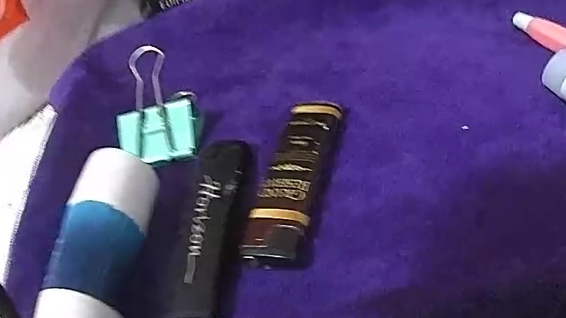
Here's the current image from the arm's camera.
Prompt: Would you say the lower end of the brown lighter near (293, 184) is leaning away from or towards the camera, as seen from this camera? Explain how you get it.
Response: Ends: lower (267, 269); upper (325, 100)
Axis, upper to lower (right, down, forward): x=-0.28, y=0.73, z=-0.63
Result: Towards the camera

